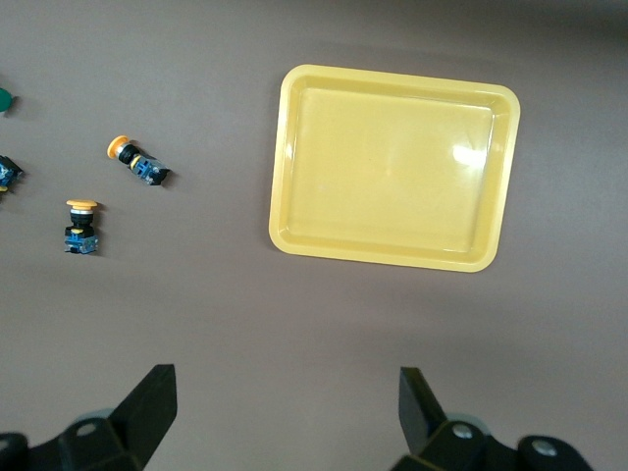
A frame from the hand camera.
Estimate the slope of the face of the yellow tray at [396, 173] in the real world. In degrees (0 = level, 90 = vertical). 1°.
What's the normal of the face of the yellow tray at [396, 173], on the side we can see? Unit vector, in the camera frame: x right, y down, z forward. x=-0.02, y=0.14, z=-0.99
